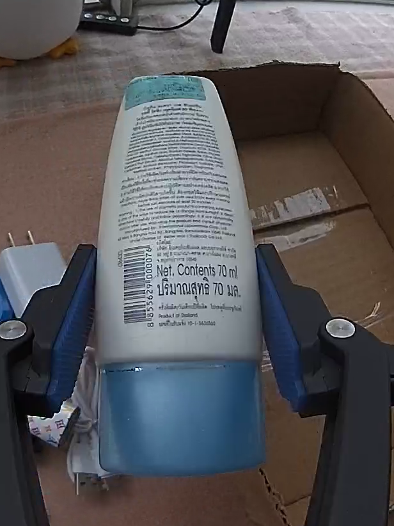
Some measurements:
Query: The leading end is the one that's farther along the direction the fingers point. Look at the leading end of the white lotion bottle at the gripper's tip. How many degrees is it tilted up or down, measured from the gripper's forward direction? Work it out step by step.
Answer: Ends: upper x=171, y=75; lower x=185, y=475
Axis, lower to upper (right, down, forward): x=-0.05, y=-0.94, z=0.33
Fingers: x=-0.06, y=-0.52, z=0.85
Result: Up by 39°
